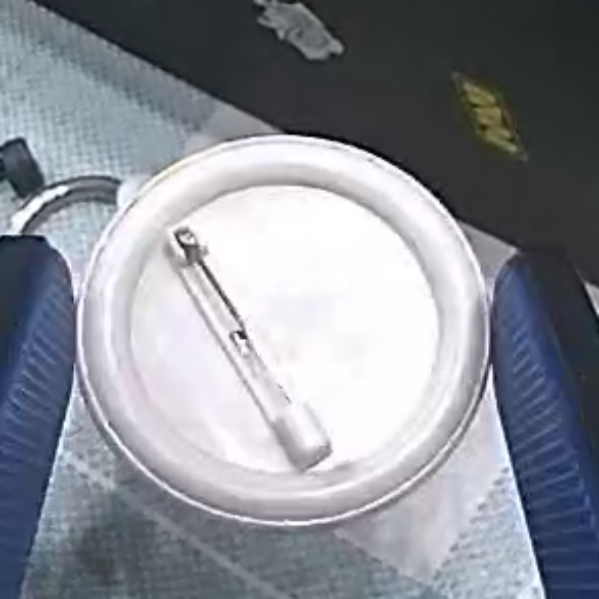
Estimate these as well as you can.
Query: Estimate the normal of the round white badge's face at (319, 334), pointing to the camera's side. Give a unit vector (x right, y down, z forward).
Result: (0.01, -0.28, -0.96)
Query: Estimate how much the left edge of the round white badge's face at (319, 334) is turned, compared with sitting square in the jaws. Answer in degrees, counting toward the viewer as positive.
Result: 0
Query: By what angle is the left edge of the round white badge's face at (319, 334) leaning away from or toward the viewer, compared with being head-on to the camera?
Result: toward by 2°
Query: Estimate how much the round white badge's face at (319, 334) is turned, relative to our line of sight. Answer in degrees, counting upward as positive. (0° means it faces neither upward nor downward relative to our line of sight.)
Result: 15
